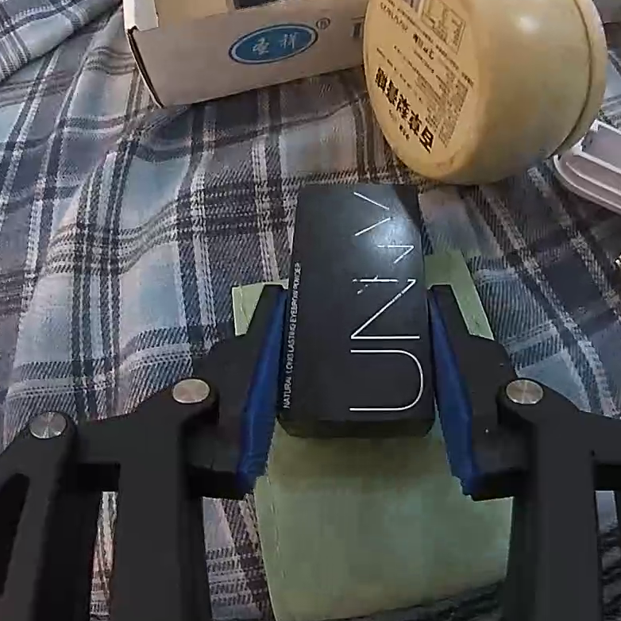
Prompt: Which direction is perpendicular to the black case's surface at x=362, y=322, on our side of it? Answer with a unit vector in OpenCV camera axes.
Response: [-0.11, -0.41, -0.91]

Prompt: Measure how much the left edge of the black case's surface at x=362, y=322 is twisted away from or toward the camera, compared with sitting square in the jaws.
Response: away by 2°

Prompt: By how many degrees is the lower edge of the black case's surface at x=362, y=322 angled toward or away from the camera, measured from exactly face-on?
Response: toward by 23°

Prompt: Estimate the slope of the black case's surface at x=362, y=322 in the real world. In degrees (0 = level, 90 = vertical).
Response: 4°

